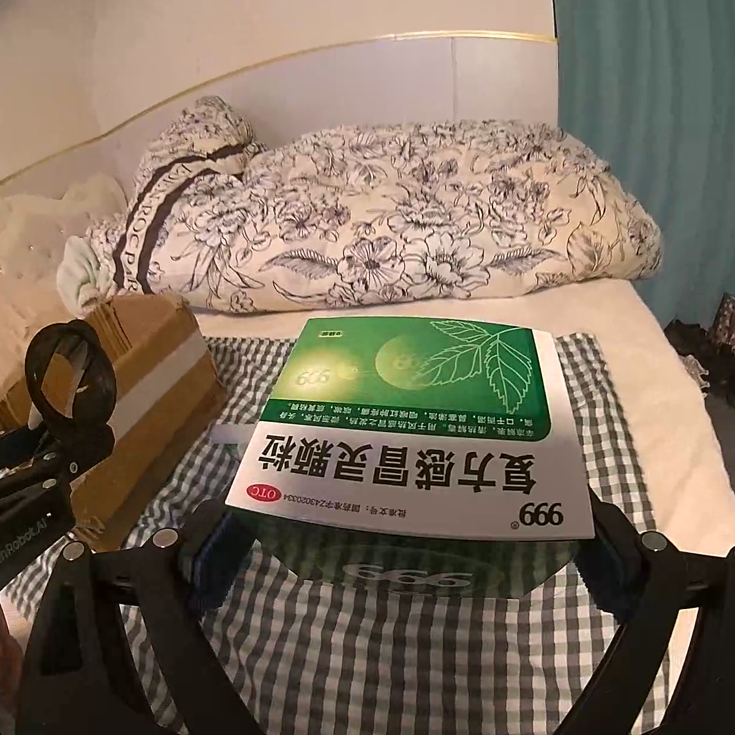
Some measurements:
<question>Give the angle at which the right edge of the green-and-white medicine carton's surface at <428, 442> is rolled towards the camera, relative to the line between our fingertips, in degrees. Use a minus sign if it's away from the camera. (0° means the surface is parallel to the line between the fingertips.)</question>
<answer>0</answer>
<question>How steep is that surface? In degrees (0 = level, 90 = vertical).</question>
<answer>8 degrees</answer>
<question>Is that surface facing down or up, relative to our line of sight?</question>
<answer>up</answer>
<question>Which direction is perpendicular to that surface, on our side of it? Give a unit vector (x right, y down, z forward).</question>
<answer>x=-0.09, y=-0.69, z=-0.71</answer>
